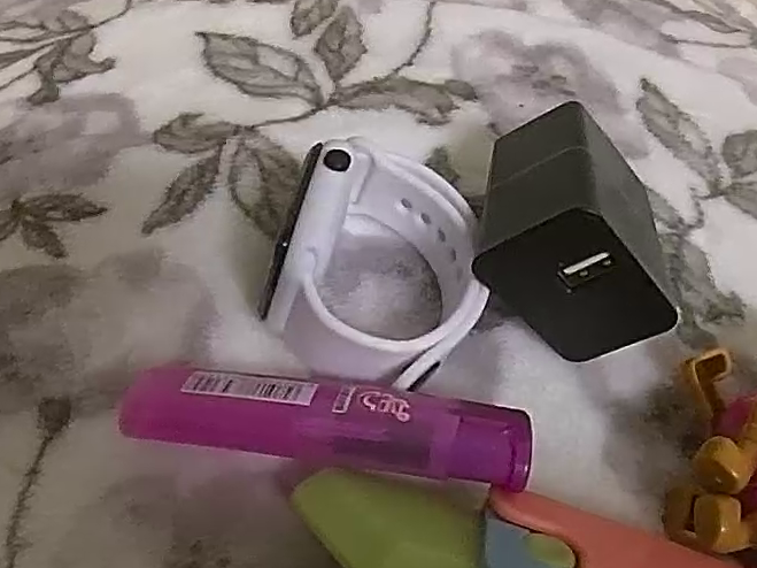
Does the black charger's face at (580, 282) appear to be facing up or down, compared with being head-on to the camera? down
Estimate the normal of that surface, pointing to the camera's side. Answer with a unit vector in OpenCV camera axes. (-0.12, 0.67, -0.74)
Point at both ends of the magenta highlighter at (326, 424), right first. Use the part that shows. (532, 461) and (120, 396)
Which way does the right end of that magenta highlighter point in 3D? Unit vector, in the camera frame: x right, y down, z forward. (0.97, 0.16, -0.17)
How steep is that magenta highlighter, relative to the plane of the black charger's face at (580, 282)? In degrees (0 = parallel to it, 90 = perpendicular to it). 7 degrees
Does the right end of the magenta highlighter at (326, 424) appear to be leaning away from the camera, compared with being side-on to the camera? nope
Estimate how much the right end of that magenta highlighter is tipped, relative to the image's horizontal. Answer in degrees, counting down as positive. 9
